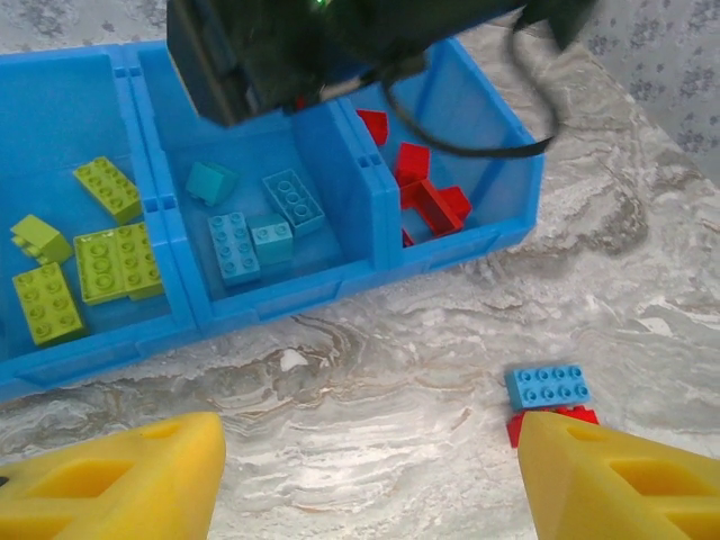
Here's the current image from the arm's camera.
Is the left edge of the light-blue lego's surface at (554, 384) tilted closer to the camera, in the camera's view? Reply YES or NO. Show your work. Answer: Normal (right, down, forward): x=0.13, y=-0.53, z=-0.84
Result: YES
